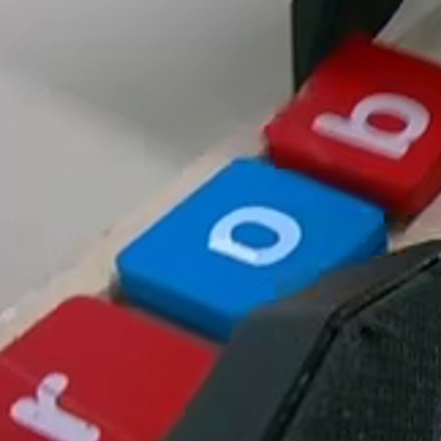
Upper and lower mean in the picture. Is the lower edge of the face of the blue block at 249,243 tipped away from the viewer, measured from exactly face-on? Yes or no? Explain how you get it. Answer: Normal (right, down, forward): [-0.20, -0.71, -0.68]
Result: No.
